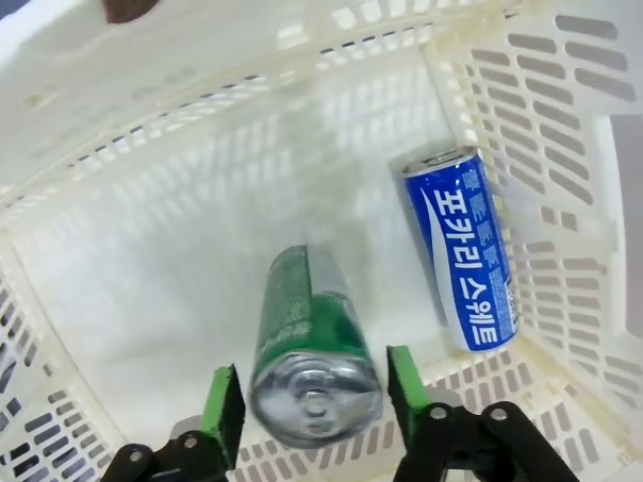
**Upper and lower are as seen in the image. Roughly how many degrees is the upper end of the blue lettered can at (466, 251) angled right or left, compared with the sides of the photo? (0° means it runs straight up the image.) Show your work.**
Ends: upper (438, 154); lower (487, 349)
Result: Left by 14°

